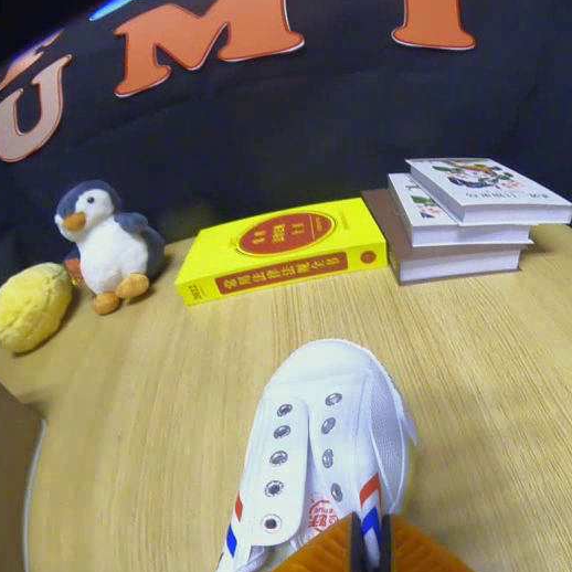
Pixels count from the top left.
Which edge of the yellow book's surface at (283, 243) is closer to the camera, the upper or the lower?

The lower edge

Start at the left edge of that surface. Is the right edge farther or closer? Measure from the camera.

Closer

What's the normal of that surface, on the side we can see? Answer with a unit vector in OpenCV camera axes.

[-0.23, -0.80, -0.56]

